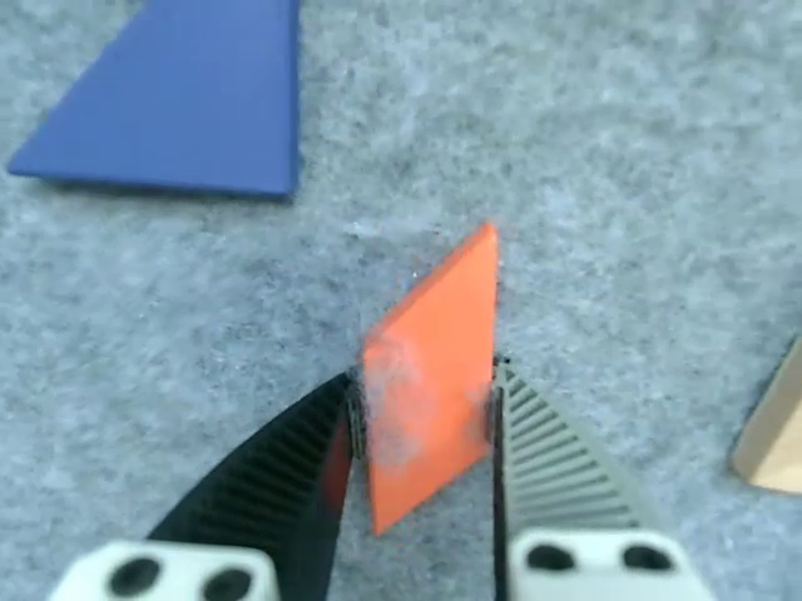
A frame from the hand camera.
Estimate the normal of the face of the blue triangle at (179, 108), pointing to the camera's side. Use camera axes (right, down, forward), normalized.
[-0.02, 0.37, -0.93]
